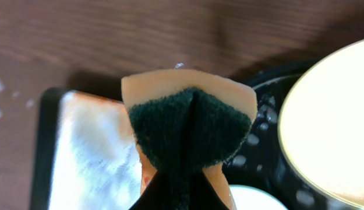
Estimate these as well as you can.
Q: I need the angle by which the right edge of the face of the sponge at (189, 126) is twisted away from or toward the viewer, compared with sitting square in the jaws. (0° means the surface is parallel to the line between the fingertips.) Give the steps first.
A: Normal (right, down, forward): [0.16, -0.12, -0.98]
Line between the fingertips: [1.00, 0.01, 0.02]
Result: 8° away
